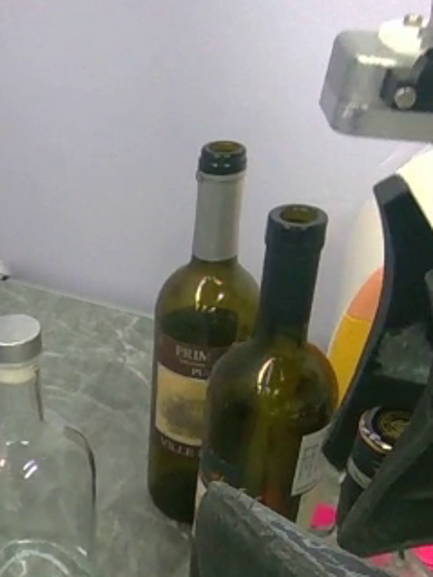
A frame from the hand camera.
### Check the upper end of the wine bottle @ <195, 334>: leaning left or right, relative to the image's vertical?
right

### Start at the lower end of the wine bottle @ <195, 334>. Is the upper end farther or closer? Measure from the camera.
closer

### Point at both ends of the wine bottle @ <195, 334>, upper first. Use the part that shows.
<234, 141> and <158, 517>

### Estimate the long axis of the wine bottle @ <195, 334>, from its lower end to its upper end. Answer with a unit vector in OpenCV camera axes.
[0.17, -0.91, -0.38]

